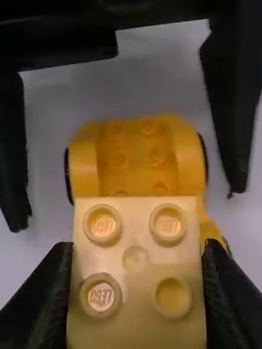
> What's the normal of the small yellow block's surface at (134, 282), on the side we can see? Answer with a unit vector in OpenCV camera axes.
x=0.02, y=-0.33, z=-0.94
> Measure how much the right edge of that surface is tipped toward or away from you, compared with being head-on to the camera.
1 degree away.
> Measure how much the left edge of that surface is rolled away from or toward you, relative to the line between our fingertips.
3 degrees toward.
